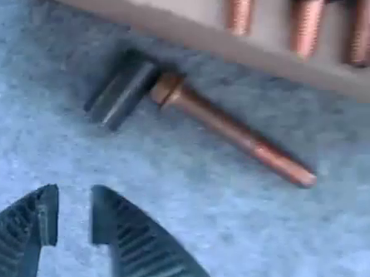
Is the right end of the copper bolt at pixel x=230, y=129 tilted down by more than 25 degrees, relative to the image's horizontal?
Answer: Yes
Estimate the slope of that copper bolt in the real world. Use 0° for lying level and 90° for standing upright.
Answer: 4 degrees
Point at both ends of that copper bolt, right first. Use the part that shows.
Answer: x=313, y=184 and x=157, y=80
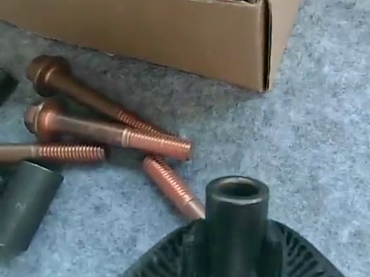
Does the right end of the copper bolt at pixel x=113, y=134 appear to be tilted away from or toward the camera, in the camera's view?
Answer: Toward the camera
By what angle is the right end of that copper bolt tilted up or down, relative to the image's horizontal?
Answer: 12 degrees down
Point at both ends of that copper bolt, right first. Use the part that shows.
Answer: x=190, y=150 and x=24, y=116
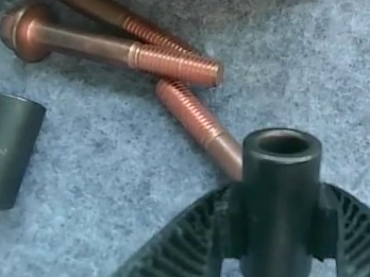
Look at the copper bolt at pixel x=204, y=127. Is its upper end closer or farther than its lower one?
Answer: Farther
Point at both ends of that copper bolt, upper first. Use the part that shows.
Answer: x=162, y=79 and x=245, y=174
